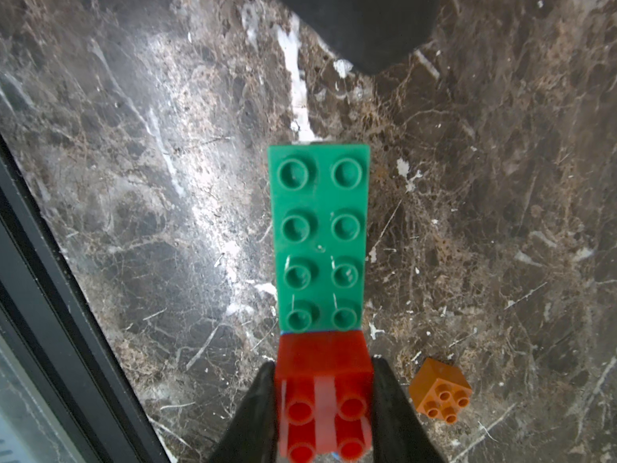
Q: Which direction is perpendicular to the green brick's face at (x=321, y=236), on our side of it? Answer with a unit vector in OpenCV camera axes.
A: [0.03, 0.29, -0.96]
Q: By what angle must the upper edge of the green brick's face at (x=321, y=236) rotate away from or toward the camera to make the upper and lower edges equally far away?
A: turn it away from the camera by 18 degrees
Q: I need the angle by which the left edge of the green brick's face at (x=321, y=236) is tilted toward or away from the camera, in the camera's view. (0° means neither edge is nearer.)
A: toward by 4 degrees
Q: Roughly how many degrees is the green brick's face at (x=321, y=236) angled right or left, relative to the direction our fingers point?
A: right by 5 degrees
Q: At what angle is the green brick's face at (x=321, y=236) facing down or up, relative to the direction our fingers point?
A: up by 11 degrees
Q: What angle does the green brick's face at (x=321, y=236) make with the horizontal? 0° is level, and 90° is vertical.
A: 3 degrees
